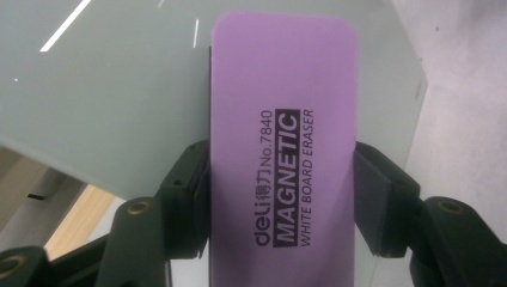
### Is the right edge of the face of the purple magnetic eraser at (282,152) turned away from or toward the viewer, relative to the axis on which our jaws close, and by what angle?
Away by 6°.

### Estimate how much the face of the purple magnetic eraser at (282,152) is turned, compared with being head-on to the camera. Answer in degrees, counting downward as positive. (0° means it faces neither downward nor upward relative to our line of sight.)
3

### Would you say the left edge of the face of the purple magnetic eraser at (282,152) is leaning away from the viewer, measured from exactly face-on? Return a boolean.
False

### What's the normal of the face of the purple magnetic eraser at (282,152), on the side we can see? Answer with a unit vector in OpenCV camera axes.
(0.10, 0.01, -1.00)

